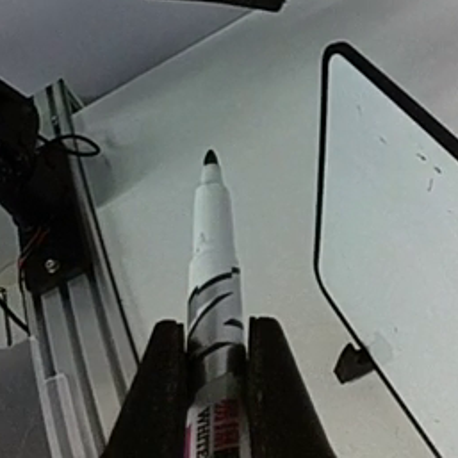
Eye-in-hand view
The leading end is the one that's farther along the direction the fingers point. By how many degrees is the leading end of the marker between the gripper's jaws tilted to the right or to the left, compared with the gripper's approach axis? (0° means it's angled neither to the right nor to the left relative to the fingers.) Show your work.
Ends: upper (215, 150); lower (216, 457)
Axis, lower to upper (right, down, forward): (-0.02, -0.64, 0.77)
Fingers: (-0.01, -0.70, 0.71)
Result: 0 degrees
